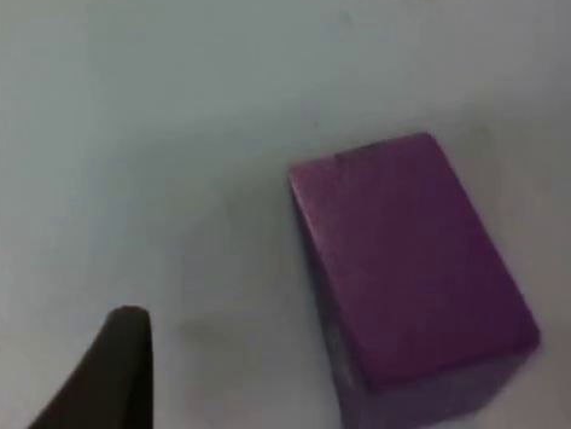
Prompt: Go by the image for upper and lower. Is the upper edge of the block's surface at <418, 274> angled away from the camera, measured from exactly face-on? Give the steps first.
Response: Normal (right, down, forward): (-0.03, -0.49, -0.87)
Result: Yep.

